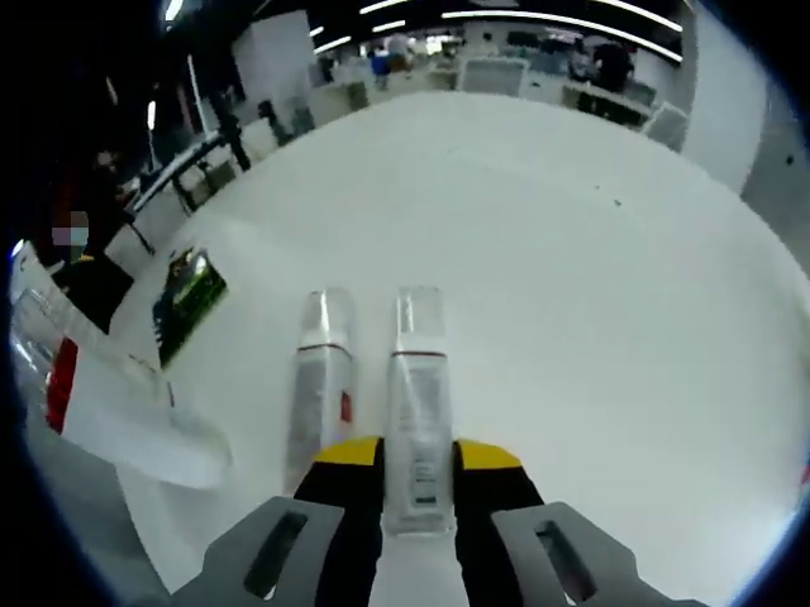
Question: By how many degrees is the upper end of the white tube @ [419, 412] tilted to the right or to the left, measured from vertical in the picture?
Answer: 0°

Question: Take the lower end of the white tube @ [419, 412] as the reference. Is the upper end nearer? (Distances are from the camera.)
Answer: Nope

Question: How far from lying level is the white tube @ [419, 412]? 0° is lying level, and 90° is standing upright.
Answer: 4°

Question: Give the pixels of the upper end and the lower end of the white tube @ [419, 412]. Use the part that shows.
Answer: [420, 287] and [419, 535]

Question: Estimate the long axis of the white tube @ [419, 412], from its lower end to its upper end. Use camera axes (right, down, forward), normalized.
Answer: x=0.04, y=-0.75, z=0.66

